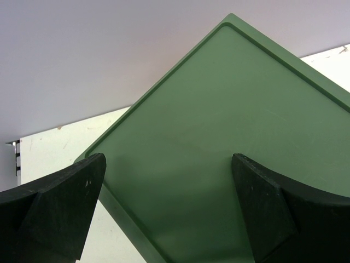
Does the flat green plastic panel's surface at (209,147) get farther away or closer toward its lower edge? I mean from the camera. closer
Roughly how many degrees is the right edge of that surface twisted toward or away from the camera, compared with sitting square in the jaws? 10 deg toward
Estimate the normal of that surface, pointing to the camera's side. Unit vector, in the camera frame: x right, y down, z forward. [-0.19, -0.22, -0.96]
